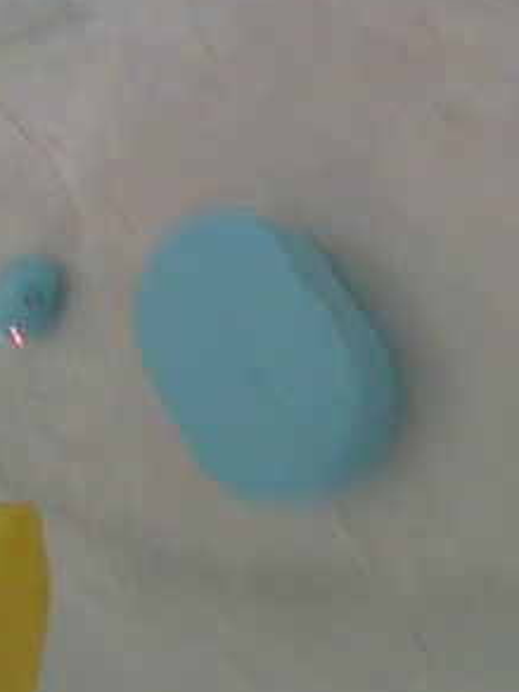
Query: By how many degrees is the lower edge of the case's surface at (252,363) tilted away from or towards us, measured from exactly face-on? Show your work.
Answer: Normal (right, down, forward): (-0.51, 0.00, -0.86)
Result: 1° away.
